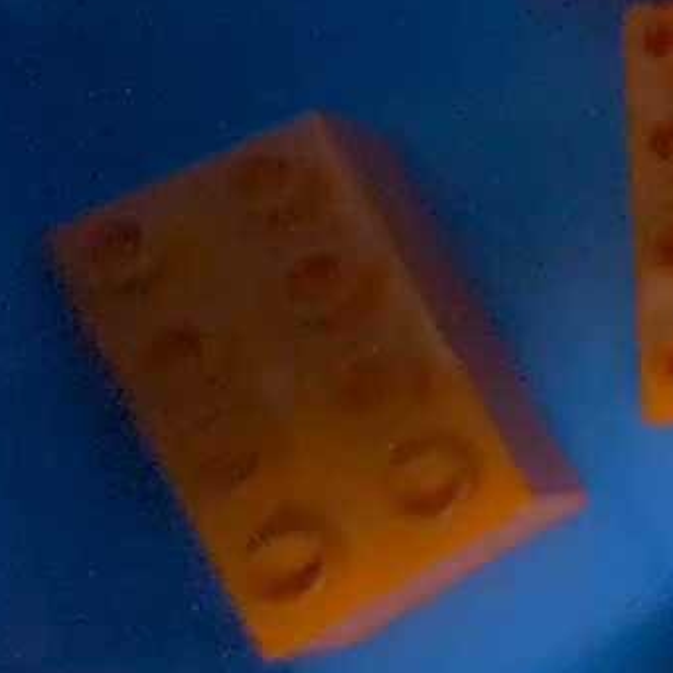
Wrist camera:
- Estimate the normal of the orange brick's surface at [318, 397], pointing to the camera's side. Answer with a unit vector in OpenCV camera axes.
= [-0.44, -0.14, -0.89]
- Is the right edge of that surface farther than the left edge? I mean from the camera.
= nope
